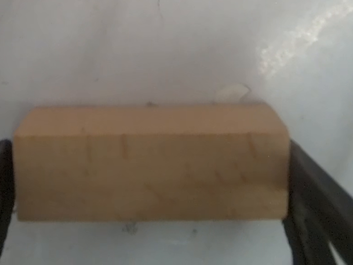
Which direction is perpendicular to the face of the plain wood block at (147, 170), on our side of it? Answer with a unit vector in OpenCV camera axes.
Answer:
(0.08, 0.51, -0.86)
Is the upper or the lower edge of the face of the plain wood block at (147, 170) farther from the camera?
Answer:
the lower edge
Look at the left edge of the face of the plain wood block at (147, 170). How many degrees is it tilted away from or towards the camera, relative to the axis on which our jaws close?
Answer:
1° away from the camera
